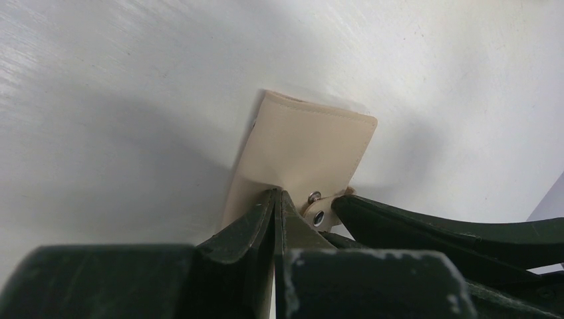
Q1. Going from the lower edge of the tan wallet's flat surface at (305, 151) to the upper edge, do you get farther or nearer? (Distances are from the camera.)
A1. nearer

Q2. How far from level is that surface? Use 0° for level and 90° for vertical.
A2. 2°

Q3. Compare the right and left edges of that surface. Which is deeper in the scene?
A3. right

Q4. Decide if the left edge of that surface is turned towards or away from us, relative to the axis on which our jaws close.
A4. towards

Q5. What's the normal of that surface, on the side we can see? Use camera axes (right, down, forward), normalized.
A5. x=0.53, y=0.40, z=-0.75

